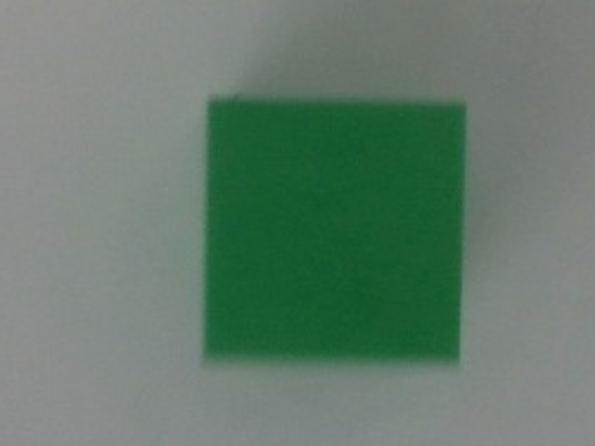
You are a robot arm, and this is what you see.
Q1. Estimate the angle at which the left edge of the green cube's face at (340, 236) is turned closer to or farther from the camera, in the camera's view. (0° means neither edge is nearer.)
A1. 6 degrees closer

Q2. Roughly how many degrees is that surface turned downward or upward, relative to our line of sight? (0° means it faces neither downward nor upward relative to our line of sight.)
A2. 1 degree up

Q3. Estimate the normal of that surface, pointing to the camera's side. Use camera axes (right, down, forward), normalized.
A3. [0.06, -0.02, -1.00]

